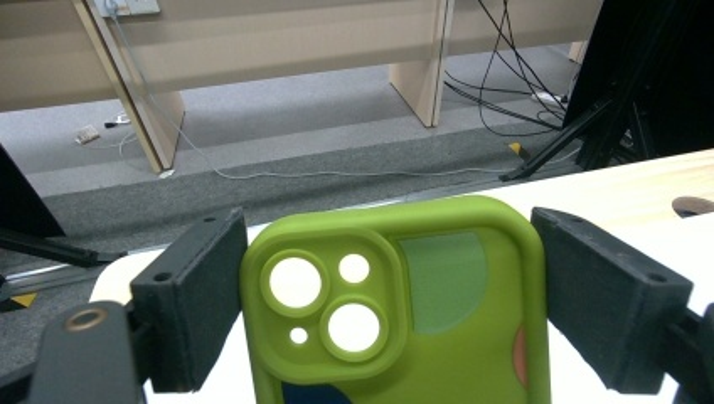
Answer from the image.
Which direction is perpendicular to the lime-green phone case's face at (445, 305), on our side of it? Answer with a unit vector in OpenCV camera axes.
x=0.02, y=0.10, z=-0.99

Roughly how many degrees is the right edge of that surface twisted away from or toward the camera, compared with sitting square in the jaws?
Away by 1 degree.

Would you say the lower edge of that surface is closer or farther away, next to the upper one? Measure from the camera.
Farther away.

